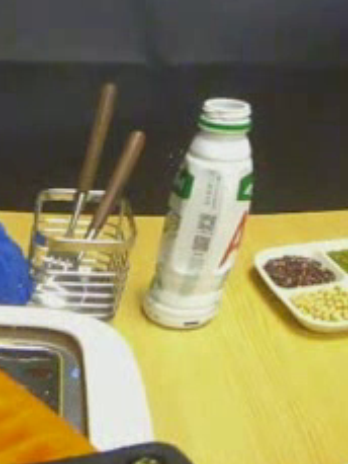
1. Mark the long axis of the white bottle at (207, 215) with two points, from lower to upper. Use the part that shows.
(178, 329) and (225, 98)
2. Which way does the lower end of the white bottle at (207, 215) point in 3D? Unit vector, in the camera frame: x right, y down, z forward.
x=-0.14, y=0.93, z=0.33
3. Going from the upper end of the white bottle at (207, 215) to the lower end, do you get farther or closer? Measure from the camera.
farther
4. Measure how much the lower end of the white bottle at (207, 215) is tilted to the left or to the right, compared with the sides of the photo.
left by 12°
